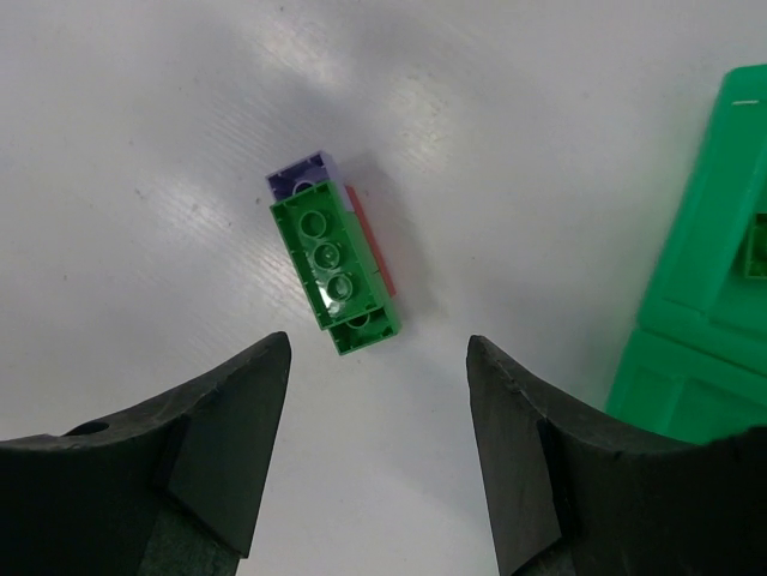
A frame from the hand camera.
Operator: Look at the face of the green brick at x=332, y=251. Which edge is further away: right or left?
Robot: left
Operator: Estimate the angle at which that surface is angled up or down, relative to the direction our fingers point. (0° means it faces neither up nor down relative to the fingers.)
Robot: up by 44 deg
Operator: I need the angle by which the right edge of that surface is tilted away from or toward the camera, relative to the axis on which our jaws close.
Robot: toward by 8 deg
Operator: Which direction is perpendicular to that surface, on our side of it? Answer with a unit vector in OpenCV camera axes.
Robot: [-0.18, 0.12, -0.98]
